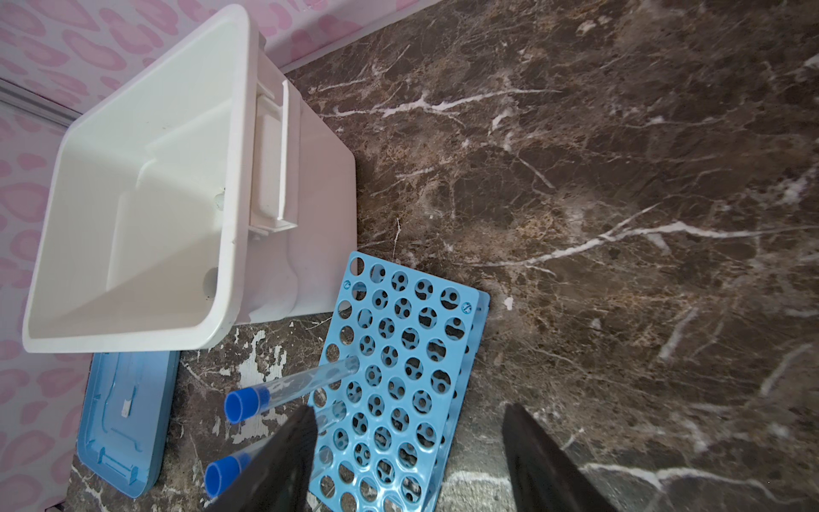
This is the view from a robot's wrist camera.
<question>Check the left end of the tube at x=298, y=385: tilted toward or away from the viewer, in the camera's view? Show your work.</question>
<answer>Ends: left x=224, y=412; right x=359, y=362
Axis, right to left (right, down, forward): x=-0.34, y=-0.14, z=-0.93
Result: Toward the viewer.</answer>
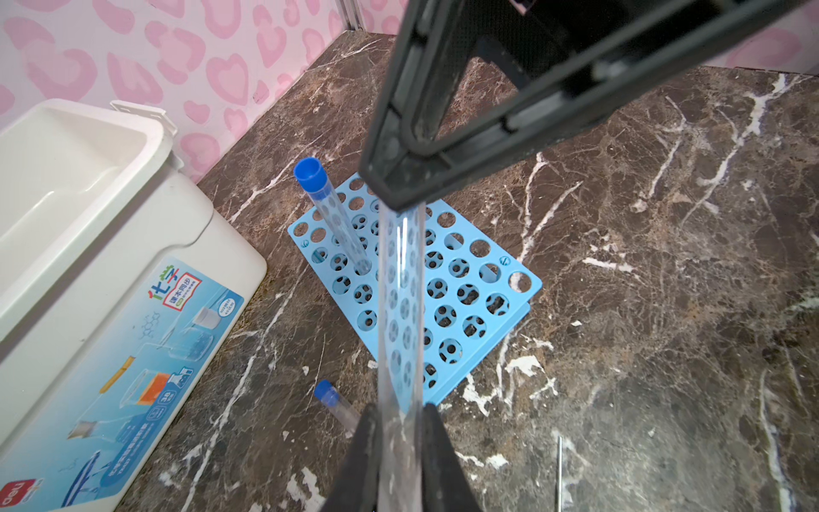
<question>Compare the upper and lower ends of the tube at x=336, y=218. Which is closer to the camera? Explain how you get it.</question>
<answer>Ends: upper x=301, y=160; lower x=368, y=272
Axis, lower to upper (right, down, forward): x=-0.13, y=-0.45, z=-0.88
Result: The upper end.</answer>
